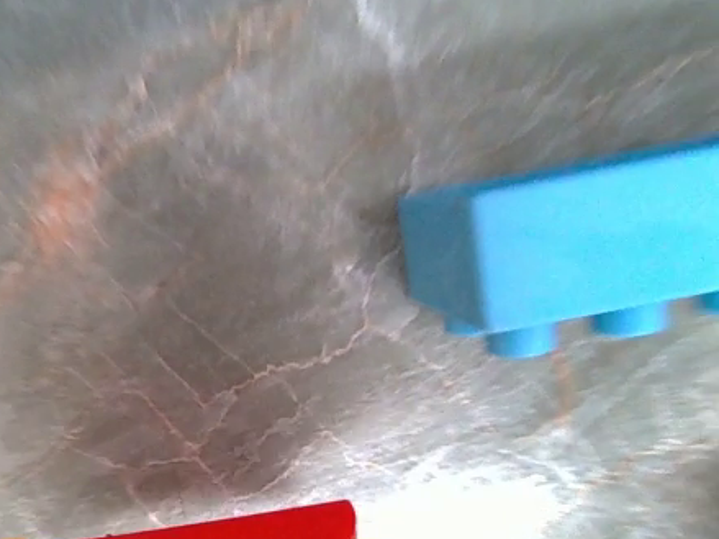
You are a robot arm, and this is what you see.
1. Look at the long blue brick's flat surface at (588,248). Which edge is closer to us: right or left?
Left
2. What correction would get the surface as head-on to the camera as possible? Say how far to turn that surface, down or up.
Turn it up by 5 degrees
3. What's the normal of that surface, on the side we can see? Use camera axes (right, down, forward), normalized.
[0.25, 0.09, -0.96]
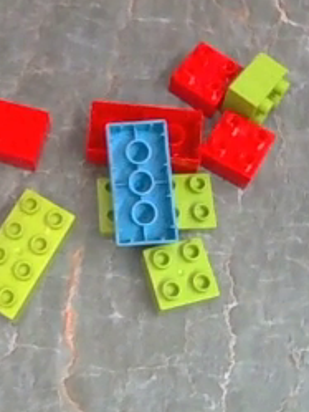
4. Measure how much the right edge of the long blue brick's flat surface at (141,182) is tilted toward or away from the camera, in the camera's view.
Away by 4 degrees
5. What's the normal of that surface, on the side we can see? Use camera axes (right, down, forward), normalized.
[0.08, -0.10, -0.99]
